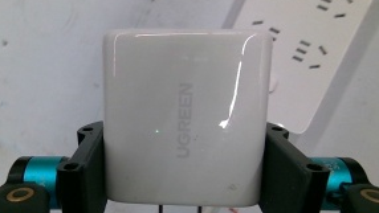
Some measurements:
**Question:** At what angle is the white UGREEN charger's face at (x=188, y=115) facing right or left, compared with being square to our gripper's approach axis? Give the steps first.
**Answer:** Normal (right, down, forward): x=0.06, y=0.06, z=-1.00
Fingers: x=-0.12, y=-0.21, z=0.97
Result: left by 4 degrees

